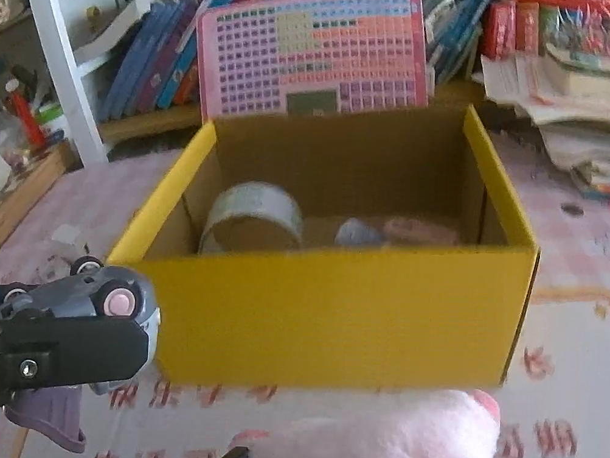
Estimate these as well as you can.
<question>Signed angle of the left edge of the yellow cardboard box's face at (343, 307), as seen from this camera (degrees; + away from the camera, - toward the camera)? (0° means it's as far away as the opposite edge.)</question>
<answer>4</answer>
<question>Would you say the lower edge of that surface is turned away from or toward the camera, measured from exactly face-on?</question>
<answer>Away.</answer>
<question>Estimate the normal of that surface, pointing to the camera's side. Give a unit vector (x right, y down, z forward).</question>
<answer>(-0.12, 0.59, -0.80)</answer>
